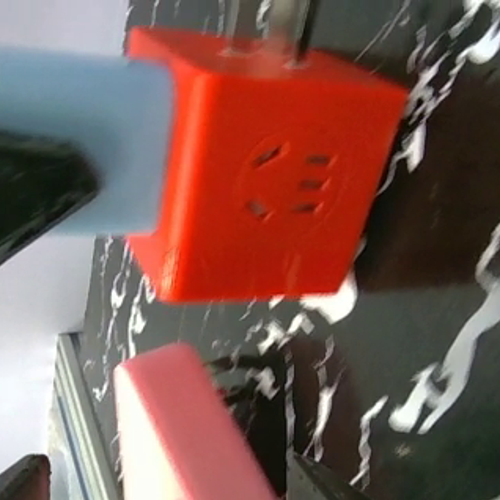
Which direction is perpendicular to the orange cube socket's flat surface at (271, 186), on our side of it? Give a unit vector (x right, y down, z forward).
x=0.38, y=0.45, z=-0.81

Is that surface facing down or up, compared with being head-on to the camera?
down

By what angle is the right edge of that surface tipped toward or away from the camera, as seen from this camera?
26 deg away

